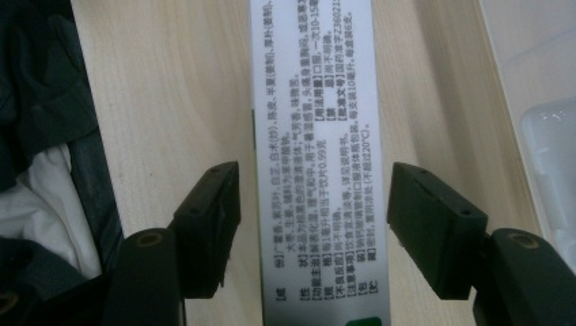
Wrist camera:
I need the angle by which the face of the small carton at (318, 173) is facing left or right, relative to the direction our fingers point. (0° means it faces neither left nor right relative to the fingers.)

1 degree right

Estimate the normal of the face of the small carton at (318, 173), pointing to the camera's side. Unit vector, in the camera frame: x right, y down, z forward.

[0.03, -0.01, -1.00]

